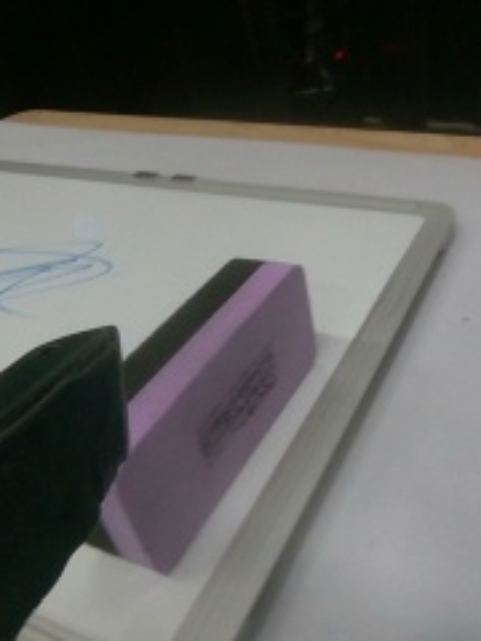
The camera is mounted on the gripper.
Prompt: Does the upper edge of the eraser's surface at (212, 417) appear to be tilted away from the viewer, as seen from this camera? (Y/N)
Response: N

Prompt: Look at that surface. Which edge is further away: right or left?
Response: the right edge

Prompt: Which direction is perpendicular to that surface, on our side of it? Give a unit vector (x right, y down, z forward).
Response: [0.83, 0.16, -0.53]

